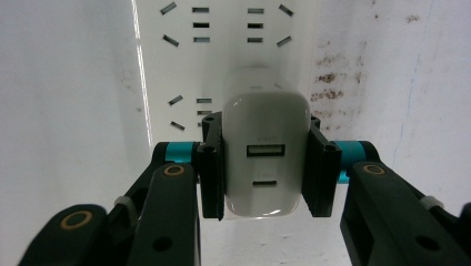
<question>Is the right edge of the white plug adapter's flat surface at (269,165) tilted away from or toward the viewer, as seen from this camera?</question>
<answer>away</answer>
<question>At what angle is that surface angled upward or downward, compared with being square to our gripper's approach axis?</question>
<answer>1° down</answer>
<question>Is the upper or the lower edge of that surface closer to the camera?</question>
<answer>upper</answer>
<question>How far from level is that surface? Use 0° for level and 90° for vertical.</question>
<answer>2°</answer>
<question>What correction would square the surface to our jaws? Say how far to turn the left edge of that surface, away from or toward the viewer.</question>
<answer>turn it 4° away from the viewer</answer>
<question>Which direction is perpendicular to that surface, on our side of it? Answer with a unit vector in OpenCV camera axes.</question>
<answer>x=0.08, y=0.32, z=-0.94</answer>
